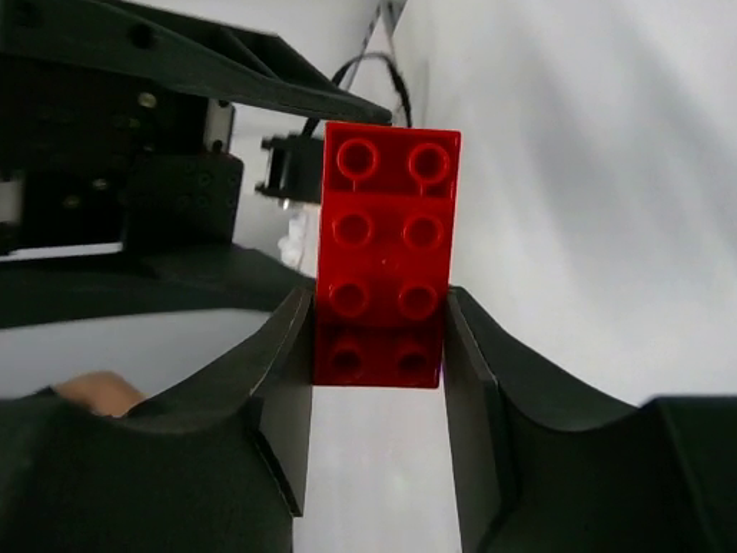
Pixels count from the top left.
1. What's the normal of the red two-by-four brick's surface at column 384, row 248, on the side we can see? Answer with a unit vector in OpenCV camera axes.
x=0.03, y=0.23, z=-0.97
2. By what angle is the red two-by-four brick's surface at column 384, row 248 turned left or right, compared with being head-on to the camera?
3° right
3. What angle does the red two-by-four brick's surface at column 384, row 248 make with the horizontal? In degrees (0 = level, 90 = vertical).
74°
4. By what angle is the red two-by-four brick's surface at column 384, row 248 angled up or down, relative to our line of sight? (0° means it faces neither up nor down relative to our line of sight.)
10° down
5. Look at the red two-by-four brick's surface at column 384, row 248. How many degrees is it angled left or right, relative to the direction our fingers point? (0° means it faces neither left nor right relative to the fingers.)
4° right
